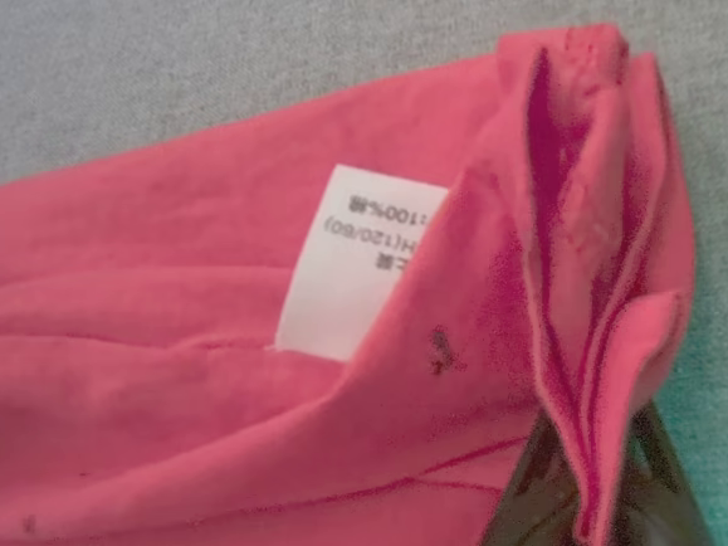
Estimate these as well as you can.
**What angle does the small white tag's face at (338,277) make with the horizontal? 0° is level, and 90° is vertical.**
15 deg.

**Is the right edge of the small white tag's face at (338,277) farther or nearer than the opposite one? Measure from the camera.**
Nearer.

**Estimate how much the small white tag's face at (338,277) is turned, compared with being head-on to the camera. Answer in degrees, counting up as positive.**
12

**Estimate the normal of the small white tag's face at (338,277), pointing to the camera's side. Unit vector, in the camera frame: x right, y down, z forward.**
x=-0.45, y=-0.20, z=-0.87

